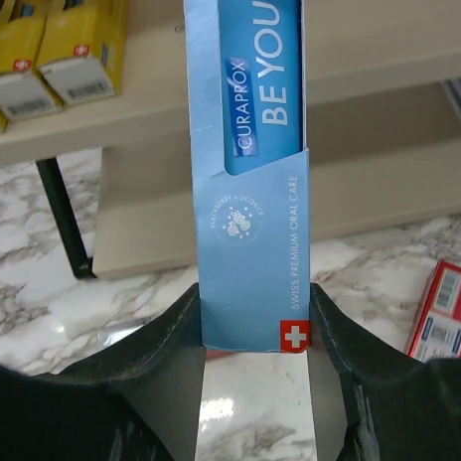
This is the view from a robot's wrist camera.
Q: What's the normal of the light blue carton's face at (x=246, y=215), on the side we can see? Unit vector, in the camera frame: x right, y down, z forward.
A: (-0.06, 0.10, -0.99)
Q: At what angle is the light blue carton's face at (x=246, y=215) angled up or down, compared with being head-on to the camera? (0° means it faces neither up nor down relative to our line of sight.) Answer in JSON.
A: {"direction": "down", "degrees": 3}
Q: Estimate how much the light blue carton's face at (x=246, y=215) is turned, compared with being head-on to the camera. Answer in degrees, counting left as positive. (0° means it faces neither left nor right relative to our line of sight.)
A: 1
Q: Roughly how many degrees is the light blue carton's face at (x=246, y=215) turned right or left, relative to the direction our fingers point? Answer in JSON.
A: {"direction": "right", "degrees": 3}
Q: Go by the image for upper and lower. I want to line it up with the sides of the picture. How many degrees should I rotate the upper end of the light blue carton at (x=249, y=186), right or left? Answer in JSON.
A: {"turn": "right", "degrees": 3}
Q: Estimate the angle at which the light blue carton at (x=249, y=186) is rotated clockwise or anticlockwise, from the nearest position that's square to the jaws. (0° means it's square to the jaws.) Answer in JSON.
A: {"direction": "anticlockwise", "degrees": 3}
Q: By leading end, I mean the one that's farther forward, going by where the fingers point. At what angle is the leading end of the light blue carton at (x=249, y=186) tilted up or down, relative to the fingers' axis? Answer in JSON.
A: {"direction": "up", "degrees": 46}
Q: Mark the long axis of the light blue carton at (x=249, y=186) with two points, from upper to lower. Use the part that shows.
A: (x=239, y=0) and (x=258, y=352)
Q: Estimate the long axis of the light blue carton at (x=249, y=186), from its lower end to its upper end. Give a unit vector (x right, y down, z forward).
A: (-0.06, -1.00, -0.07)
